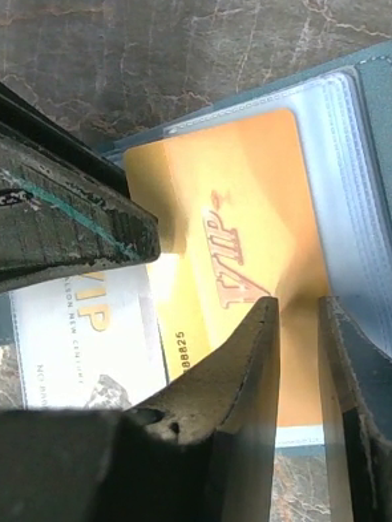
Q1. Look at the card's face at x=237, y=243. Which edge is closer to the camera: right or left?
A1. right

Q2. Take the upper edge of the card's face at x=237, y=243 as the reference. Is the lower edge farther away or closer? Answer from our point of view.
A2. farther away

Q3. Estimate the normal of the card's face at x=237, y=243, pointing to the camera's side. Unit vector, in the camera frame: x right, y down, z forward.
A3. (-0.49, 0.18, -0.85)

